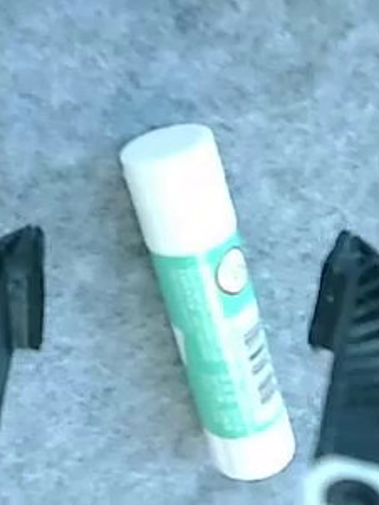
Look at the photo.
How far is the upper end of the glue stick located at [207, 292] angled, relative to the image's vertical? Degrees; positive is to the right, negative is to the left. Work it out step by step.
Ends: upper [160, 128]; lower [262, 479]
Result: -16
